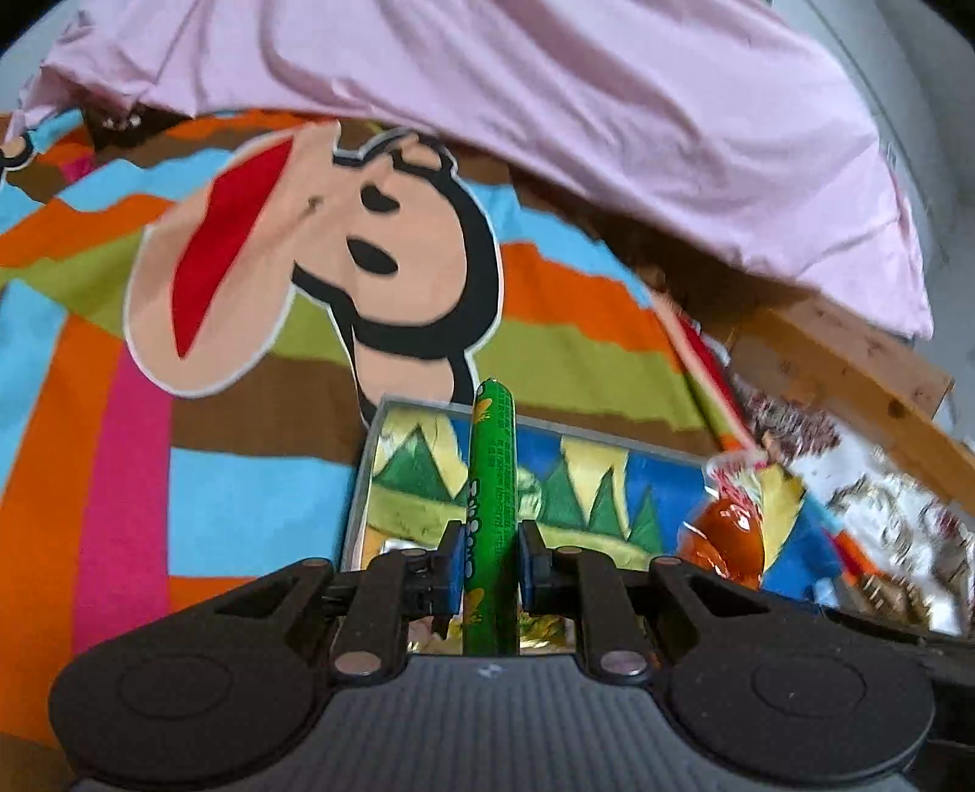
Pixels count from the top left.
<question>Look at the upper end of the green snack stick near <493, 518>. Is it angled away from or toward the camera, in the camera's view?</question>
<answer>Away.</answer>
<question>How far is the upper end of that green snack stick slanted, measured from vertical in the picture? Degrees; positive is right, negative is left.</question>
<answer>2</answer>
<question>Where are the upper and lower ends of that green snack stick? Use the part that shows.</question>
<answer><498, 379> and <489, 656></answer>
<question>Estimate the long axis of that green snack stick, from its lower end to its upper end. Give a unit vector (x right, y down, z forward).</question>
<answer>[0.04, -0.73, 0.69]</answer>
